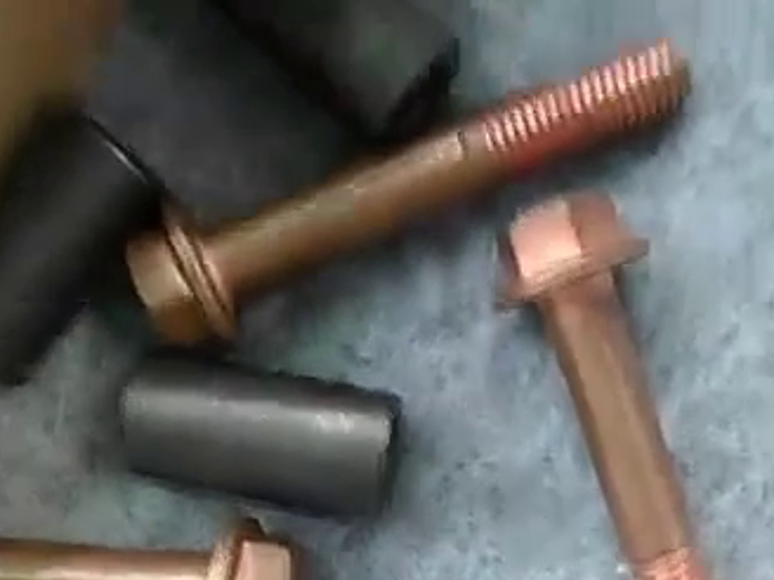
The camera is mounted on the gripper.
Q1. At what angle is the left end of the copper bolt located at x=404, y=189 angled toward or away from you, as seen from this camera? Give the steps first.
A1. Ends: left x=143, y=304; right x=686, y=63
Axis, right to left (right, down, forward): (-0.92, 0.39, -0.05)
Result: 6° toward

